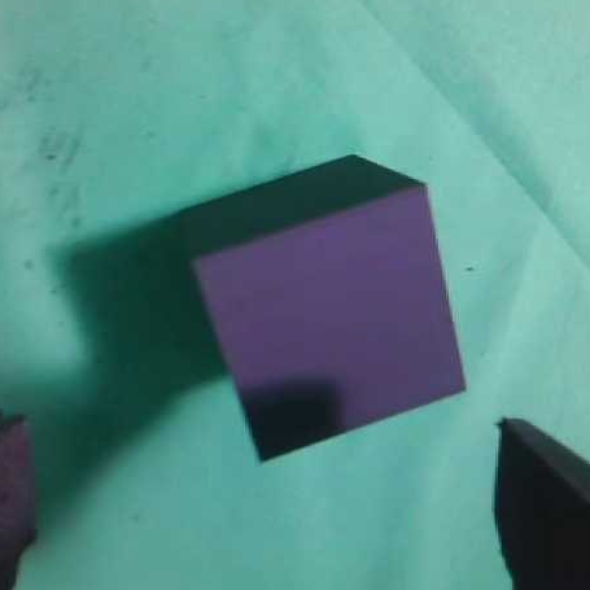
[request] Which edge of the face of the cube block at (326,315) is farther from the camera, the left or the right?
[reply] the right edge
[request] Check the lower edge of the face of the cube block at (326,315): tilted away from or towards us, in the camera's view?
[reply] away from us
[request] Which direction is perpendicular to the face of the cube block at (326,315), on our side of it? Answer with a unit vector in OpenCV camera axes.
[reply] x=0.16, y=0.28, z=-0.95
